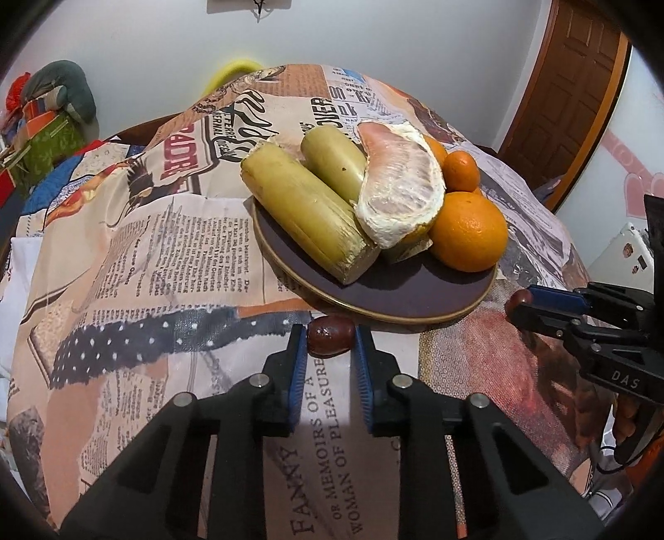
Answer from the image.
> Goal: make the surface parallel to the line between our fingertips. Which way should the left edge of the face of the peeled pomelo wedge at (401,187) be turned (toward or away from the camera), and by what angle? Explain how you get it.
Normal (right, down, forward): (0.05, -0.43, -0.90)
Line between the fingertips: (1.00, 0.01, 0.01)
Result: turn it away from the camera by 2 degrees
